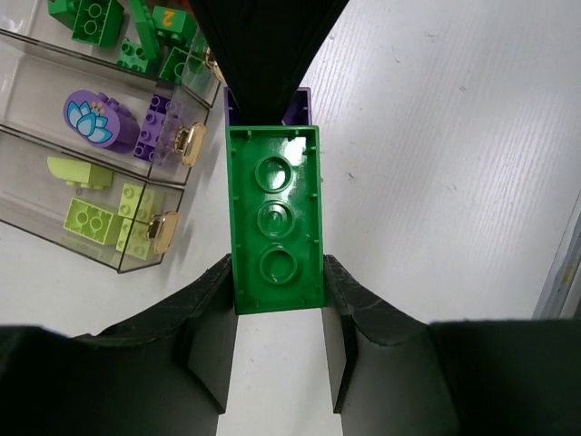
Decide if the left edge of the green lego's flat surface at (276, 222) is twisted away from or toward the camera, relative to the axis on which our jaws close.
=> Toward the camera
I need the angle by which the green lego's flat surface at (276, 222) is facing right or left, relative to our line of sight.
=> Right by 6 degrees
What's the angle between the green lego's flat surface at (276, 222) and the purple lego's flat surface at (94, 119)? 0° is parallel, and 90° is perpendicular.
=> 17 degrees
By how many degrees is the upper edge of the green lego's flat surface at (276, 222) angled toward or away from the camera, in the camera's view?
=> Away from the camera by 4 degrees
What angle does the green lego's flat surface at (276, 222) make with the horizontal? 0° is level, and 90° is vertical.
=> 18 degrees
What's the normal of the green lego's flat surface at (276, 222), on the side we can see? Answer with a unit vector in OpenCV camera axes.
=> (0.14, -0.08, -0.99)
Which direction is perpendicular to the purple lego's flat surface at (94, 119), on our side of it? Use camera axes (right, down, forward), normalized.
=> (-0.13, 0.01, -0.99)
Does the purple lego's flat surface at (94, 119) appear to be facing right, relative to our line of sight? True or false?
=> False
